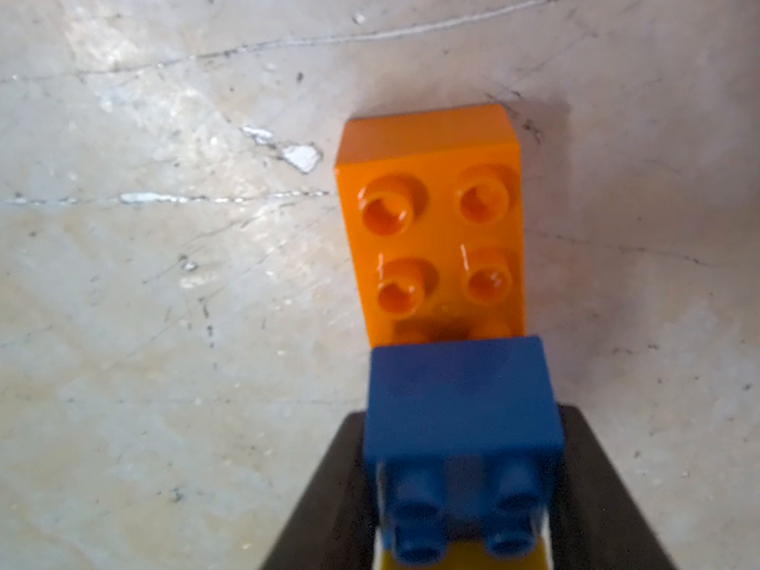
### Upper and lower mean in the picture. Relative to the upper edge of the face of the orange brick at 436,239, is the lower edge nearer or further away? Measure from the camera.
Further away.

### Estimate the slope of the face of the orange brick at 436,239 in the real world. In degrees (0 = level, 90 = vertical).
3 degrees.

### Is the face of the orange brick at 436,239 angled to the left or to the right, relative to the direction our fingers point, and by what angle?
8 degrees right.

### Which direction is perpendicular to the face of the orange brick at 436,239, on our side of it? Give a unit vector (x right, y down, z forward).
x=-0.01, y=0.57, z=-0.82

